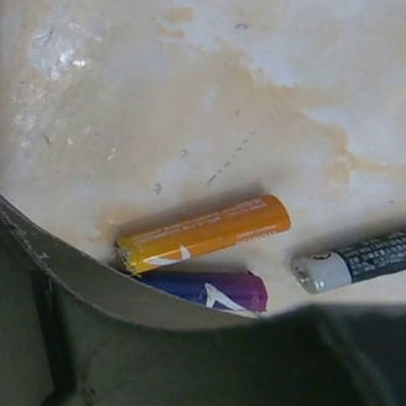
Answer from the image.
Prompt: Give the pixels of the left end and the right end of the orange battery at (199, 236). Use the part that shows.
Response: (121, 259) and (286, 210)

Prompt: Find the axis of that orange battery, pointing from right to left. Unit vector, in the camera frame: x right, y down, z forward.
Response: [-0.89, 0.34, -0.31]

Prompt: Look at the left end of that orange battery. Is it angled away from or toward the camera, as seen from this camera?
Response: Toward.

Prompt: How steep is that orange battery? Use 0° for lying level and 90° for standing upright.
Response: 1 degree.

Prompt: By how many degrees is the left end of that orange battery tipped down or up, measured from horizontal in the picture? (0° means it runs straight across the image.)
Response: 17 degrees down.

